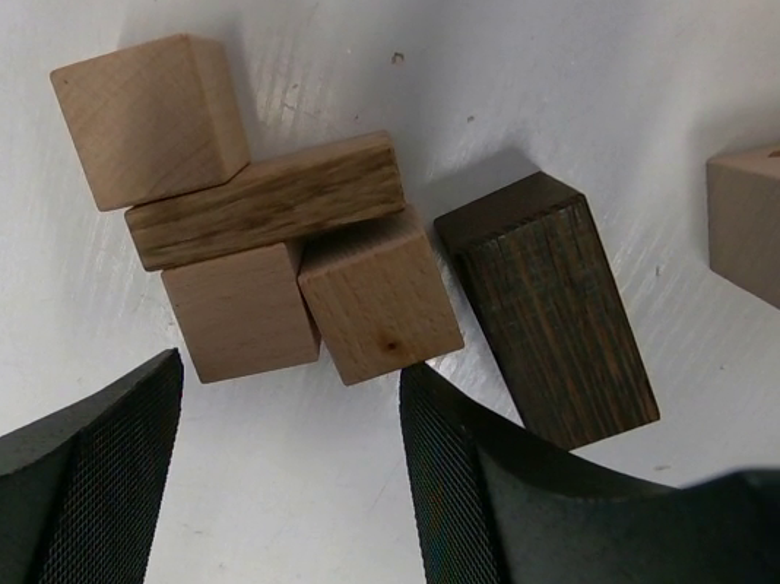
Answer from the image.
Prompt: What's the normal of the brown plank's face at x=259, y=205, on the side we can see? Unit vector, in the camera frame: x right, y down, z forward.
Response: x=0.07, y=0.32, z=-0.94

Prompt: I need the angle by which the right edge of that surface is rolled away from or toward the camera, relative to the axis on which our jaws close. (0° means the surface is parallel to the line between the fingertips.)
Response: 3 deg toward the camera

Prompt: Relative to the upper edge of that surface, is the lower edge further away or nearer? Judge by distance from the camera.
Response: further away

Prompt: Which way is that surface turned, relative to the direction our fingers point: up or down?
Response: up

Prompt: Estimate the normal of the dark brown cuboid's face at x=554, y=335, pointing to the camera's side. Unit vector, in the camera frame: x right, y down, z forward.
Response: x=0.11, y=0.32, z=-0.94

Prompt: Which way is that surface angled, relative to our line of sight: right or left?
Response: right

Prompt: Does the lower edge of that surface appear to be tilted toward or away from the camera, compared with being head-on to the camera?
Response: away from the camera

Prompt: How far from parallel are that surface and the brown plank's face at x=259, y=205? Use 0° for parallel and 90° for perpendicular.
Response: 2 deg

